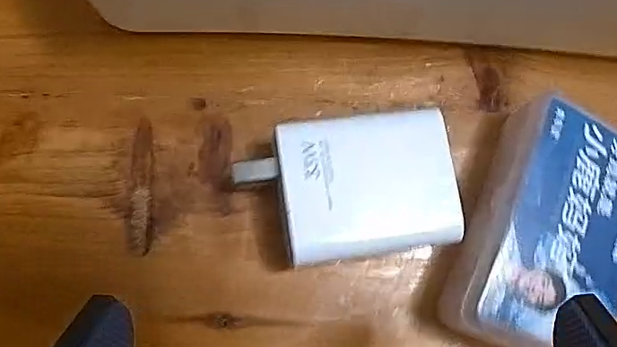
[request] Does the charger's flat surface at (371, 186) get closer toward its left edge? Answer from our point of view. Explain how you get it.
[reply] Normal (right, down, forward): [0.11, -0.18, -0.98]
Result: yep
